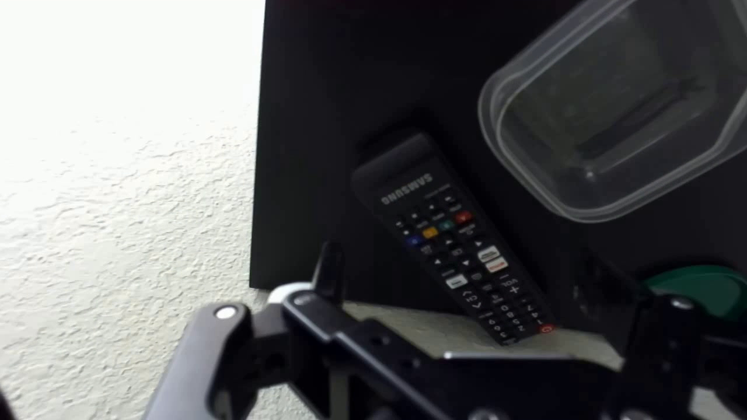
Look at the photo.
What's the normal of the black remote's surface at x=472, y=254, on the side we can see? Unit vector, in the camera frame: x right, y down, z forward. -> (0.02, 0.64, -0.77)
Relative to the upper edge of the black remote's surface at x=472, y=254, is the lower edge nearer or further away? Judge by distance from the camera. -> Further away.
